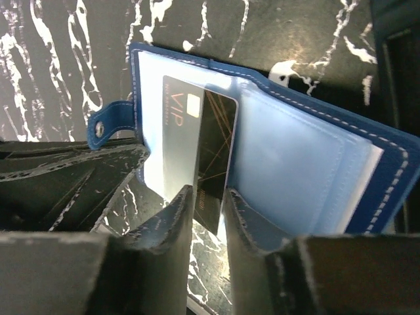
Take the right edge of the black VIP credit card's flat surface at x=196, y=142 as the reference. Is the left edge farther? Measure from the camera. Yes
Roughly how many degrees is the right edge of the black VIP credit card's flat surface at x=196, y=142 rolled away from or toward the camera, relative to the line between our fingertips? 42 deg toward the camera
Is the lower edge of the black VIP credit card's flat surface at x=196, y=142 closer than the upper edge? No
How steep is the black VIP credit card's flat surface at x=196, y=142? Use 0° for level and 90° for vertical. 8 deg
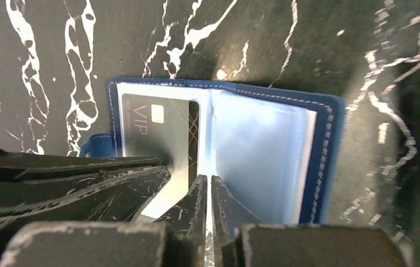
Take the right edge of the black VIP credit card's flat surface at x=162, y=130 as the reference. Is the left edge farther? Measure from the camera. Yes
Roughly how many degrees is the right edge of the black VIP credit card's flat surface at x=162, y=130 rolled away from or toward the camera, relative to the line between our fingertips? 20 deg toward the camera
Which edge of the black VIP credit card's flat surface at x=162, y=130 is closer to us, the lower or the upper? The upper edge
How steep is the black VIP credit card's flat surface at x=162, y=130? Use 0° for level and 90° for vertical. 1 deg
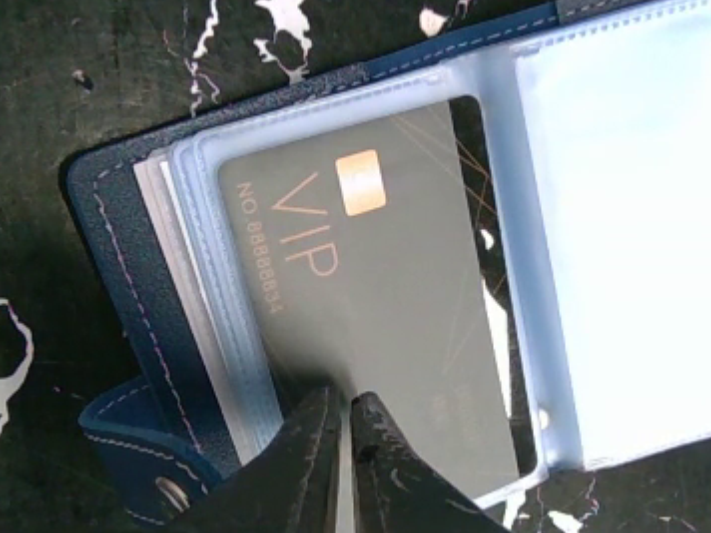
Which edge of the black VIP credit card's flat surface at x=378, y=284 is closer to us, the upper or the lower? The upper edge
